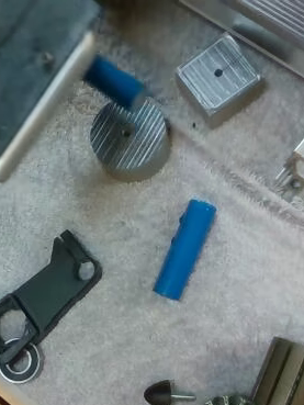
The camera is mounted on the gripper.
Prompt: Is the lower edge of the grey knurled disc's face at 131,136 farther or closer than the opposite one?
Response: closer

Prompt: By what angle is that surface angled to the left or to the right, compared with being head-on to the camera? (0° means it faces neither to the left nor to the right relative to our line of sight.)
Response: left by 12°

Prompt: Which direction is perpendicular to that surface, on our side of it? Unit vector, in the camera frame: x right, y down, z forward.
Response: x=-0.17, y=-0.25, z=-0.95

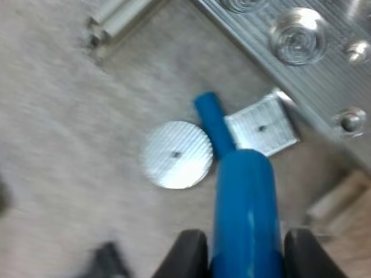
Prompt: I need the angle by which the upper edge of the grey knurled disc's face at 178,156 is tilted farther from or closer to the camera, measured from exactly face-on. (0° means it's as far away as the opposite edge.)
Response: farther by 6°

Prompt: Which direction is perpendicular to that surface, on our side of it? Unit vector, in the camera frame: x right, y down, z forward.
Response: x=-0.19, y=-0.14, z=-0.97

